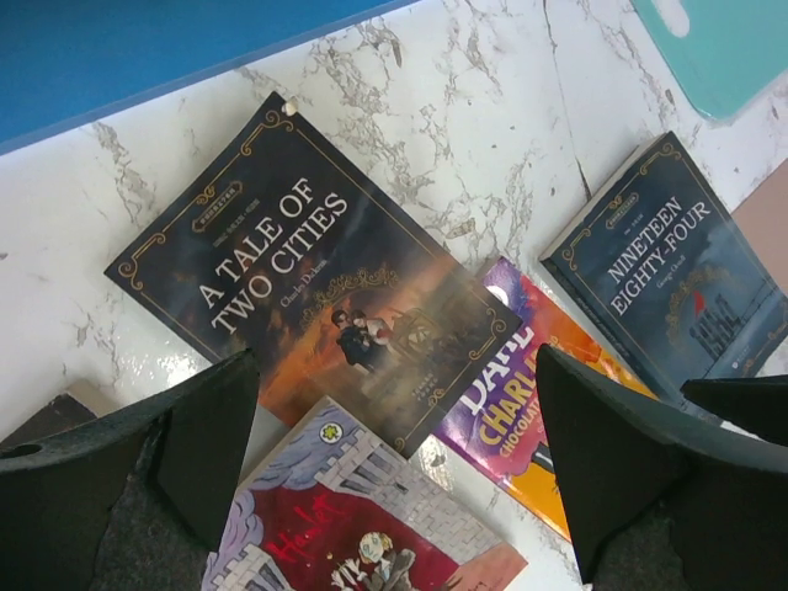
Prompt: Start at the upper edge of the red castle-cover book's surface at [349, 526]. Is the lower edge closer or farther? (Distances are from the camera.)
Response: Farther.

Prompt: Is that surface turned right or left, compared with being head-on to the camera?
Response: Right.

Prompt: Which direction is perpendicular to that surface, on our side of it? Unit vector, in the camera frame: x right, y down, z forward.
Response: [0.31, 0.21, -0.93]

